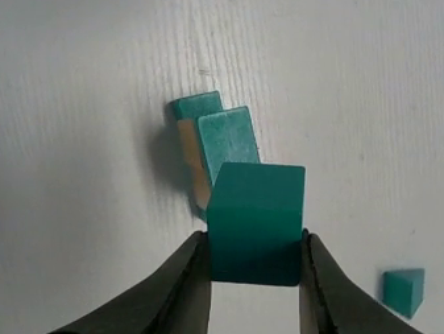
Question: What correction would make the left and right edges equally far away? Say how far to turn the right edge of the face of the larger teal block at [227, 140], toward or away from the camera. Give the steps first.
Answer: Normal (right, down, forward): [0.19, 0.23, -0.95]
Result: Turn it 12 deg toward the camera

